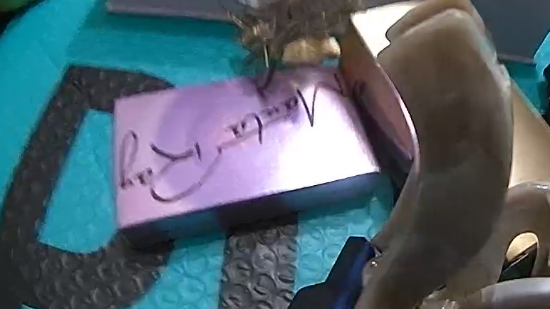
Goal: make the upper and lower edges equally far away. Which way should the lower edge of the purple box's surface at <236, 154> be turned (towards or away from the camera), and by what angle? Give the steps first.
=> Normal (right, down, forward): (-0.02, -0.52, -0.85)
Result: Turn it away from the camera by 31 deg
